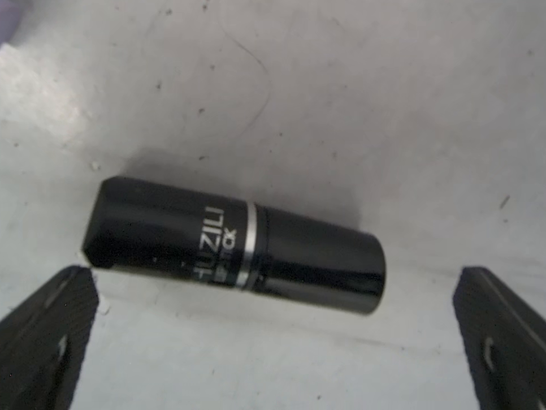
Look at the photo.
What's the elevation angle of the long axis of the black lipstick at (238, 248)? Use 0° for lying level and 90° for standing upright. 0 degrees
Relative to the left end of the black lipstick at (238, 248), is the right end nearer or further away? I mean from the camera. further away
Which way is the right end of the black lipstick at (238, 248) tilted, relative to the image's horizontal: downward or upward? down
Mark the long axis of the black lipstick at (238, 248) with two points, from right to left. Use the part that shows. (384, 280) and (91, 216)
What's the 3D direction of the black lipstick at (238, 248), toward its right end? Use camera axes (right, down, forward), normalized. (0.93, 0.21, 0.30)
